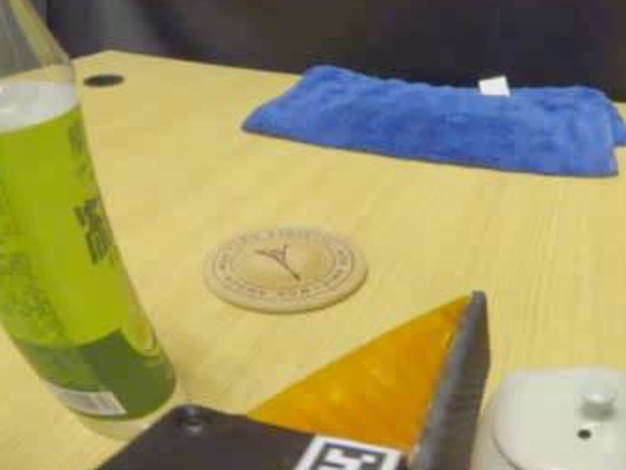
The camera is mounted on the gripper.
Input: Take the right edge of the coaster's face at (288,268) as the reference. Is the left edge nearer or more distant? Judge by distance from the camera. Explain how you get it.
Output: Normal (right, down, forward): [-0.09, -0.86, -0.50]
Result: More distant.
